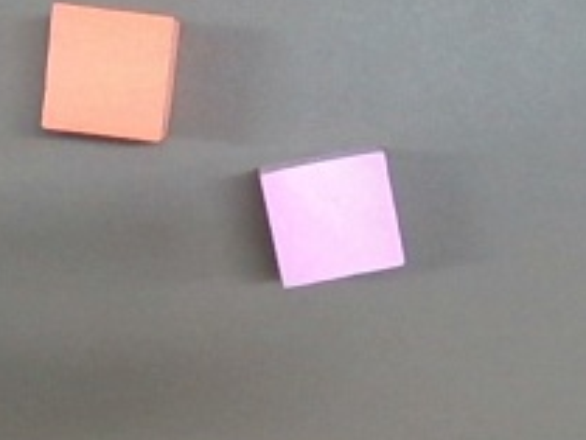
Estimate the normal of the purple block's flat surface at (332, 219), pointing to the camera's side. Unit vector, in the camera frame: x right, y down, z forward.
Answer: x=0.03, y=0.07, z=-1.00
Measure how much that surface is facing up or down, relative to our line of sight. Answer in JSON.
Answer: {"direction": "down", "degrees": 4}
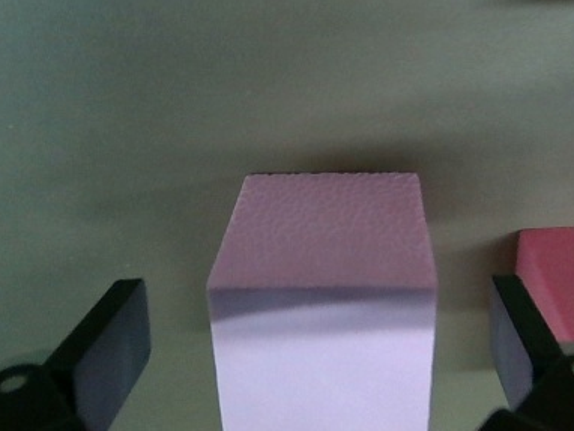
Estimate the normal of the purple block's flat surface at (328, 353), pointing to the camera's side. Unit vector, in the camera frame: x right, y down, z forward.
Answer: x=-0.13, y=0.53, z=-0.84
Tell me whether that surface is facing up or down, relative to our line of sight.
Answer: Down.
